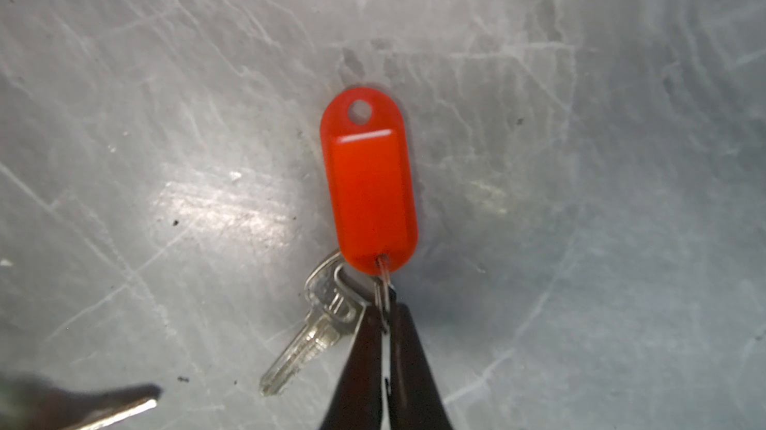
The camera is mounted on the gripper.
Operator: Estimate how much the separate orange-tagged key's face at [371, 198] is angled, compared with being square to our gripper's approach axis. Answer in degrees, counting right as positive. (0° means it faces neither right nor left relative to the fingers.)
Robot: 2
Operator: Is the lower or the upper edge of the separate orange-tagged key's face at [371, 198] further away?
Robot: the lower edge
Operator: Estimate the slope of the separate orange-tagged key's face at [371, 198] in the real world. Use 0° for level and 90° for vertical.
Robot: 1 deg
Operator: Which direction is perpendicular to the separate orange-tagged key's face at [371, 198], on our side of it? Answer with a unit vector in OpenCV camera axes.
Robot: [0.03, 0.44, -0.90]
